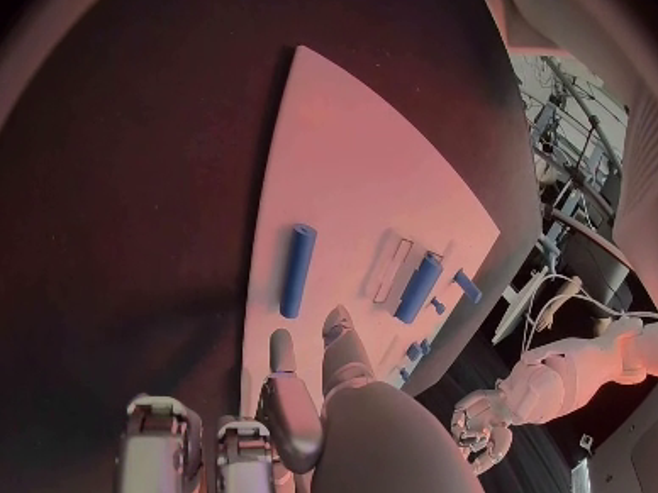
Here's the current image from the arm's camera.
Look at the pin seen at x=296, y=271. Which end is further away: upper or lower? The lower end.
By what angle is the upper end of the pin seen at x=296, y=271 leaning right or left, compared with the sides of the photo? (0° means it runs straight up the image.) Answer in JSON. {"direction": "right", "degrees": 12}
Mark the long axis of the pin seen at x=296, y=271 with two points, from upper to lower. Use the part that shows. x=306, y=225 and x=287, y=318
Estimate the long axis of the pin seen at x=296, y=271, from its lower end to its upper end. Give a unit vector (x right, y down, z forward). x=0.30, y=-0.89, z=-0.34
